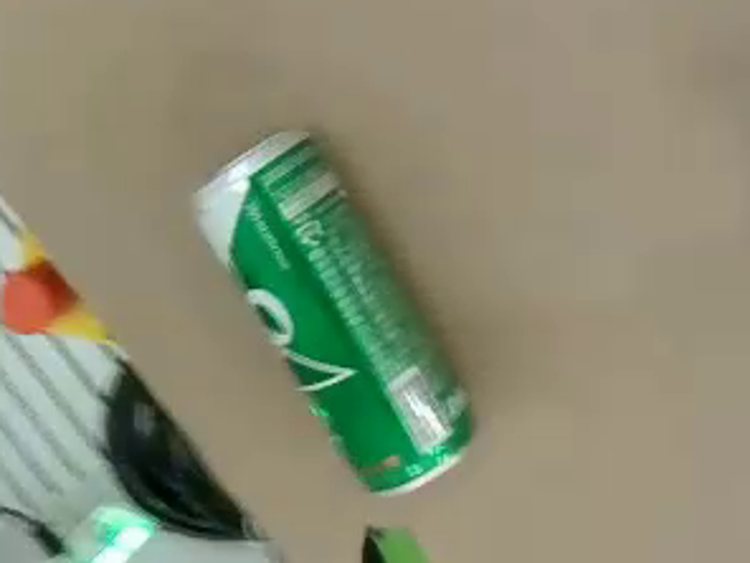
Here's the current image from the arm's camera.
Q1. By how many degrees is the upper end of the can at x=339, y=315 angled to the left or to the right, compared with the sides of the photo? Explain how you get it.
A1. Ends: upper x=240, y=156; lower x=433, y=478
Result: 31° left

